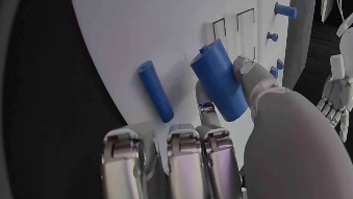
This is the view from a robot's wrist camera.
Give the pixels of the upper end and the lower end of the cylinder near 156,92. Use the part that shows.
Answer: 143,63 and 170,120
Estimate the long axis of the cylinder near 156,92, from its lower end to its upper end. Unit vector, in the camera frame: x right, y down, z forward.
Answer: (-0.40, -0.73, -0.56)
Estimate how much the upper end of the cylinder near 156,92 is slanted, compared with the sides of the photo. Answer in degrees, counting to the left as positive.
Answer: 26
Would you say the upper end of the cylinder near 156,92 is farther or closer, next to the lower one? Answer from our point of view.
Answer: closer
